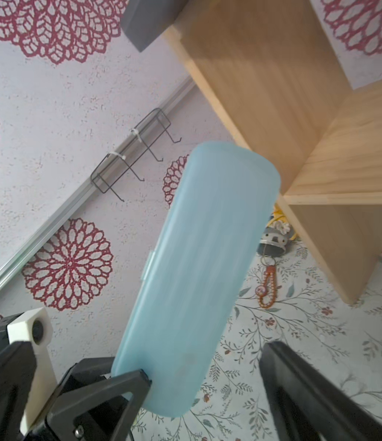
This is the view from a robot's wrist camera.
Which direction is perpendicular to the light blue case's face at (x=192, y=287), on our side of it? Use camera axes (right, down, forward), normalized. (0.11, 0.13, -0.99)
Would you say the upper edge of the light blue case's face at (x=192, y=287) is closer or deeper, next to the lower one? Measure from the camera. Closer.
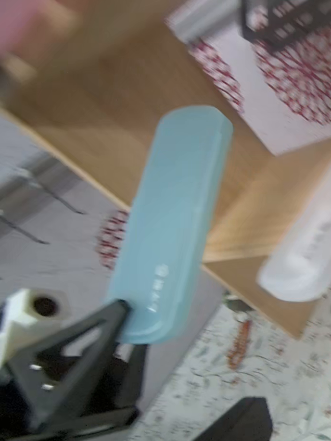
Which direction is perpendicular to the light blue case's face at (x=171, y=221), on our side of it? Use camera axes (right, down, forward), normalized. (-0.70, -0.29, -0.65)
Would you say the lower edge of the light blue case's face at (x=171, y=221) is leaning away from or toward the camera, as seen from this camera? Toward the camera.
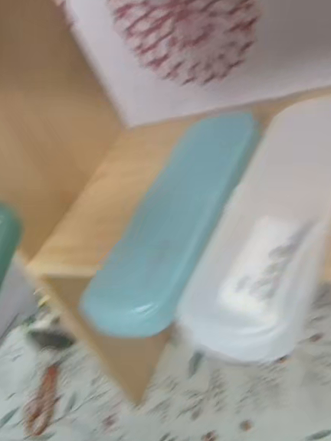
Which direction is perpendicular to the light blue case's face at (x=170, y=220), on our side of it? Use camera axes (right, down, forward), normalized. (-0.44, -0.72, -0.53)
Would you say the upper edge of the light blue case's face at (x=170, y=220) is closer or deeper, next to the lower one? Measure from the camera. Deeper.
